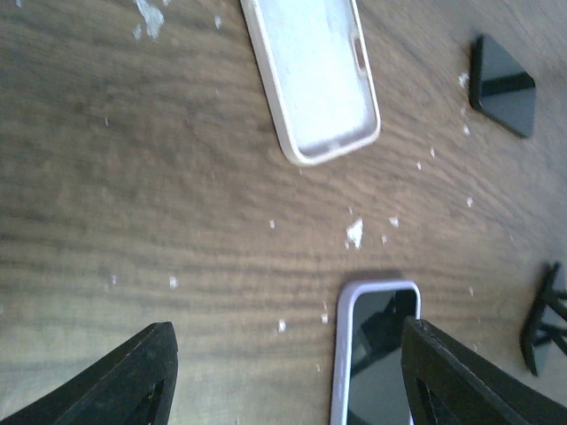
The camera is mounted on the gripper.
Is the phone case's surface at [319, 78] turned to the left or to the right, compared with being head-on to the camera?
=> Right
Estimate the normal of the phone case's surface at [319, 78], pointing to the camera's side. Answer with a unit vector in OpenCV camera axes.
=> (0.59, 0.02, -0.81)
